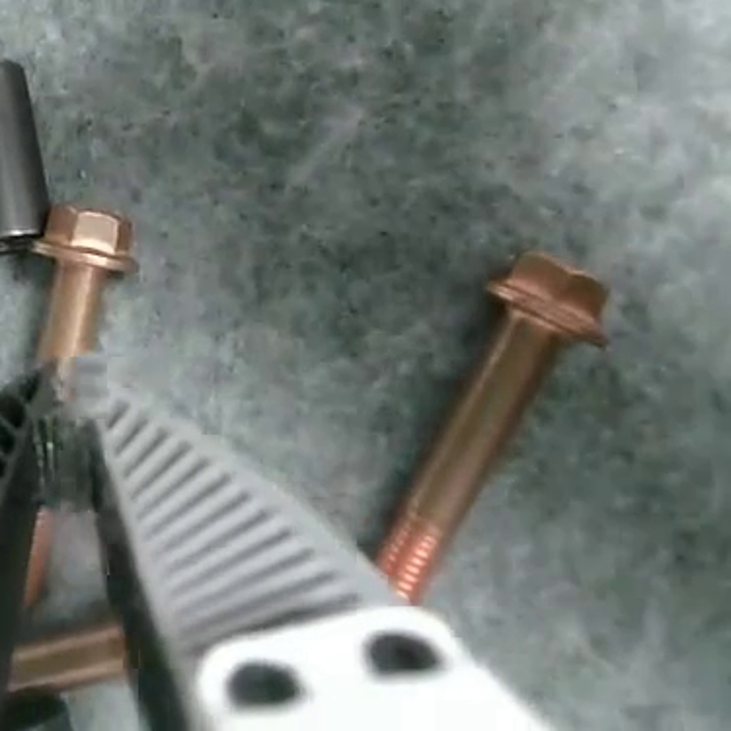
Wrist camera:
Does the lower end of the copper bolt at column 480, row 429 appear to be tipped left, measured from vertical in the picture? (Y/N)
Y
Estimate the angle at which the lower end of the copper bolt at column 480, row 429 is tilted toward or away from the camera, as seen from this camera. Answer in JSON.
{"direction": "away", "degrees": 7}
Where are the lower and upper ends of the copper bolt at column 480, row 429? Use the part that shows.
column 388, row 586 and column 575, row 268
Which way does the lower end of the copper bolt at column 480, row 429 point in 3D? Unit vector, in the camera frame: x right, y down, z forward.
[-0.48, 0.87, 0.12]
